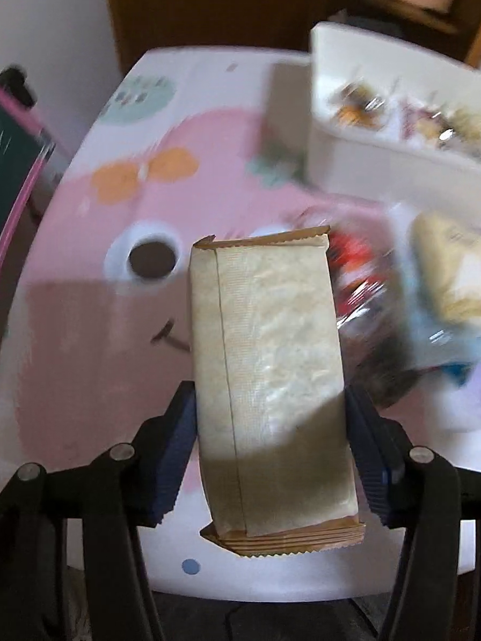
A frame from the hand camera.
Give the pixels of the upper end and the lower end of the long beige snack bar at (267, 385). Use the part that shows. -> (260, 230) and (275, 538)
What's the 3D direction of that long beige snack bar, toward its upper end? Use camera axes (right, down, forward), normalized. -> (-0.03, -0.98, 0.20)
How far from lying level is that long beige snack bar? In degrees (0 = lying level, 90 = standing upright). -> 8°
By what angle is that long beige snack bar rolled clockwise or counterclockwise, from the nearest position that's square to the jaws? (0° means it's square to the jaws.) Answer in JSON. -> {"direction": "CCW", "degrees": 3}
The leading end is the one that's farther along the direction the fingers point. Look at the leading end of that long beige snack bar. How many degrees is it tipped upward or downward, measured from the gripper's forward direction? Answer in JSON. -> {"direction": "up", "degrees": 61}
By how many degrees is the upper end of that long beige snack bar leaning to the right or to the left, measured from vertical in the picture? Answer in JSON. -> {"direction": "left", "degrees": 3}
